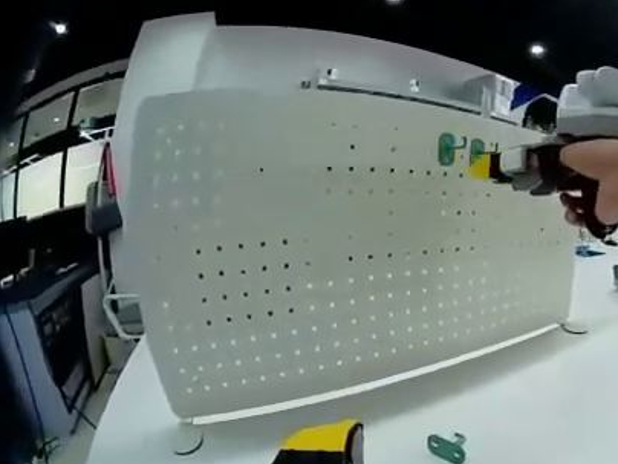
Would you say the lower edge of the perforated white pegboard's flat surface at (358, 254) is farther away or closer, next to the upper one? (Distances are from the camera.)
Farther away
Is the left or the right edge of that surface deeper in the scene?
The right edge
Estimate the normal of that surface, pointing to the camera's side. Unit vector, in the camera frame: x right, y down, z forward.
[0.16, 0.10, -0.98]
